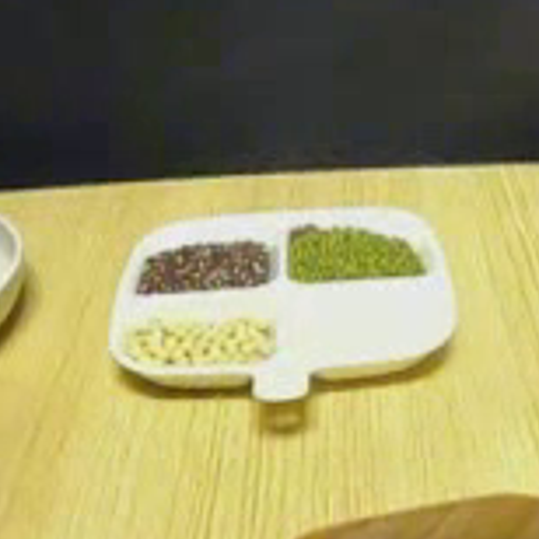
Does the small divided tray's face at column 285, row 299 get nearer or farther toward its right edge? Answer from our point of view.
nearer
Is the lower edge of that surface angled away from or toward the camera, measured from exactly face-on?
toward the camera
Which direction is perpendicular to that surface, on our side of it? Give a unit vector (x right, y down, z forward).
[-0.12, -0.87, -0.48]
